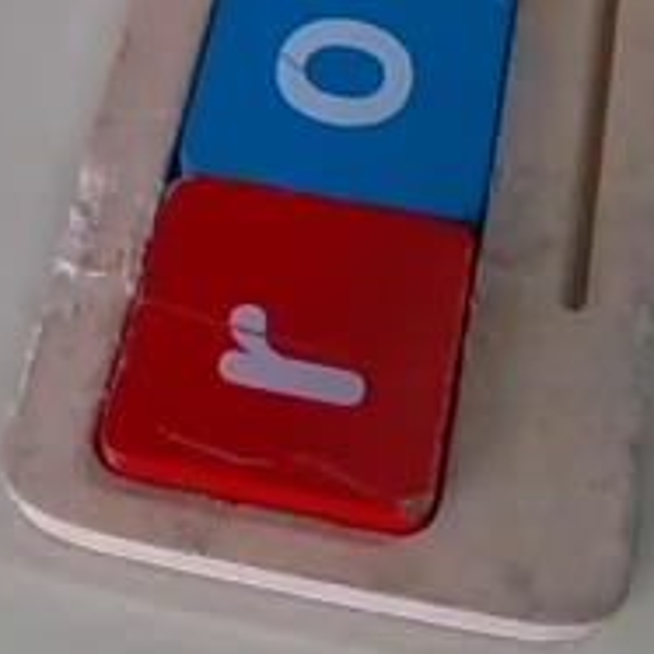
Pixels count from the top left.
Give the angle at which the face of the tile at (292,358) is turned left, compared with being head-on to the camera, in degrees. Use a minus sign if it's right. -3
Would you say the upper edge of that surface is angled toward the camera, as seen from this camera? no
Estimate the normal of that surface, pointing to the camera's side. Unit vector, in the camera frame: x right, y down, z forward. (0.08, -0.40, -0.91)
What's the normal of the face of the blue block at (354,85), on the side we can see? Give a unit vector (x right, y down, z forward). (0.06, -0.42, -0.91)
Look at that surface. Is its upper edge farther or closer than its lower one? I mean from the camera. farther
